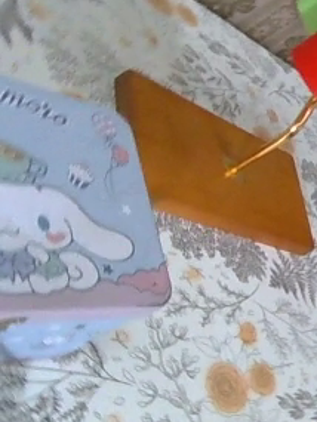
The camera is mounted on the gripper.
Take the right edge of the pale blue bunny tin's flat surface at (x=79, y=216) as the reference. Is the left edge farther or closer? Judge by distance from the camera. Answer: Closer
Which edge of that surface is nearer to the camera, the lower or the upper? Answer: The lower edge
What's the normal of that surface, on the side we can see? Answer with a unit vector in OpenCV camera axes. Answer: [0.66, -0.43, -0.62]
